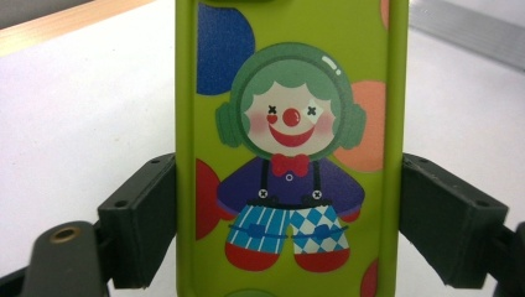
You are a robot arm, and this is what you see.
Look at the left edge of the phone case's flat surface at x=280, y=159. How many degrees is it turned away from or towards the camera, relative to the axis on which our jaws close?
0°
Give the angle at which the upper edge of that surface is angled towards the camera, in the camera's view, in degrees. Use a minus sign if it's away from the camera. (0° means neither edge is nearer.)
7
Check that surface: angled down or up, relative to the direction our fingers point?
up
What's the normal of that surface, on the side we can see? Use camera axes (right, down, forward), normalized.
(-0.01, 0.08, -1.00)
